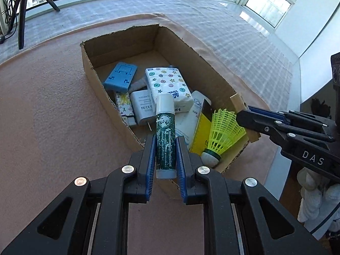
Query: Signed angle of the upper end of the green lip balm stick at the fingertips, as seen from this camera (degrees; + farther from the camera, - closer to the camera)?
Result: 23
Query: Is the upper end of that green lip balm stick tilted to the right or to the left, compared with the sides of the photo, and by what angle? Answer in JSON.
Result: {"direction": "none", "degrees": 0}
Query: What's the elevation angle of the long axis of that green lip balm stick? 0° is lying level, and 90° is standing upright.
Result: 1 degree.
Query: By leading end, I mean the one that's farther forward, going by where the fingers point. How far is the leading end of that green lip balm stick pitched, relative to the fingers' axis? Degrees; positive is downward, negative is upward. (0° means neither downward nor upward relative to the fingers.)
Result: -40
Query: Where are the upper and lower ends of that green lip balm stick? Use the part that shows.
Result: <165, 92> and <165, 179>
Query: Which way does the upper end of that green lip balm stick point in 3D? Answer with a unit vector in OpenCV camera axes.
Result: x=-0.01, y=-0.91, z=0.41
